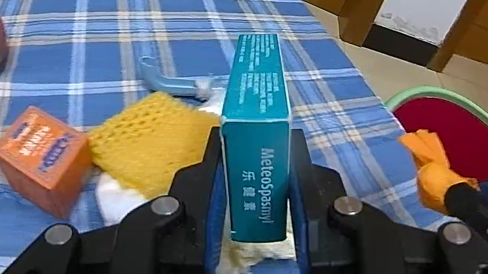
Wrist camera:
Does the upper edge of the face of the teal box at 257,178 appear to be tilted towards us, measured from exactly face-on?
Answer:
yes
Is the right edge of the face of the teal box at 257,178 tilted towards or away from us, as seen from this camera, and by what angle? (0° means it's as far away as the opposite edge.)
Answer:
1 degree towards
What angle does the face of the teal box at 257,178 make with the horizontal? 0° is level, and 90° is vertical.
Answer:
70 degrees
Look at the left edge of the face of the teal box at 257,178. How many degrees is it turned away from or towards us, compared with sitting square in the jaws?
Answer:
1 degree away
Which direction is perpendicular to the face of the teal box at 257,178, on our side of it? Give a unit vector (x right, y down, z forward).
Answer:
x=-0.05, y=0.49, z=-0.87
